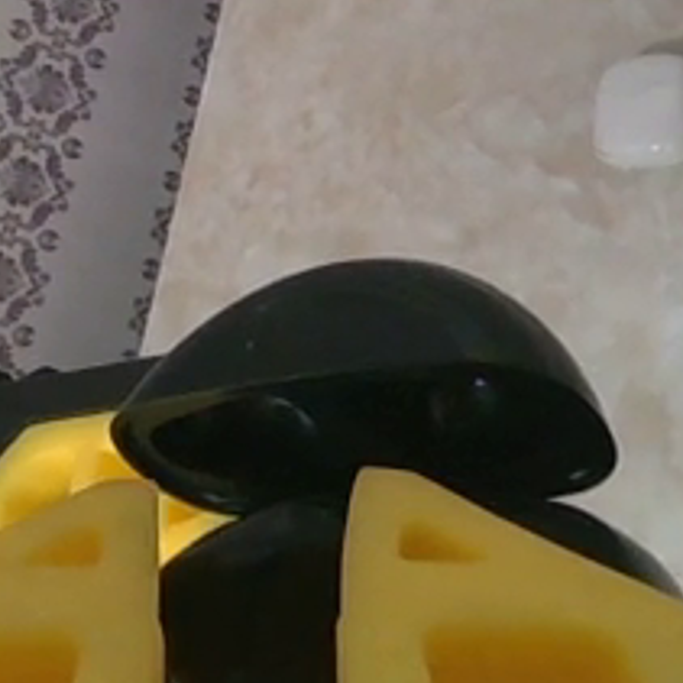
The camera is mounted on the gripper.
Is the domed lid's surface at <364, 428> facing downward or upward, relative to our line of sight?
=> Downward
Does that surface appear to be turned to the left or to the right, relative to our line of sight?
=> To the left
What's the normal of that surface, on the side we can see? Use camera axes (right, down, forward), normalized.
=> [-0.21, 0.78, -0.59]
